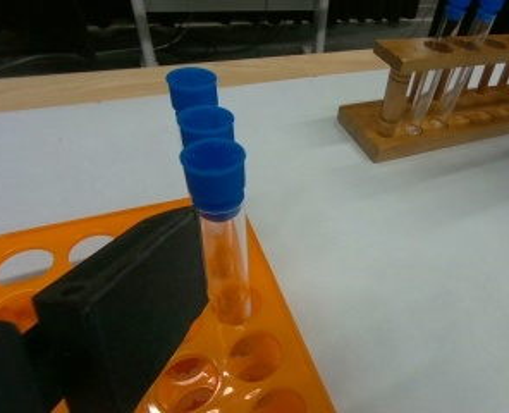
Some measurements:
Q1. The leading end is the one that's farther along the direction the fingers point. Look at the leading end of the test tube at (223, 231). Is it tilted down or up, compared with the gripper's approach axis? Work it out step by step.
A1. Ends: lower (237, 324); upper (210, 138)
Axis, upper to lower (right, down, forward): x=0.04, y=0.73, z=0.68
Fingers: x=0.24, y=-0.30, z=0.92
Result: down

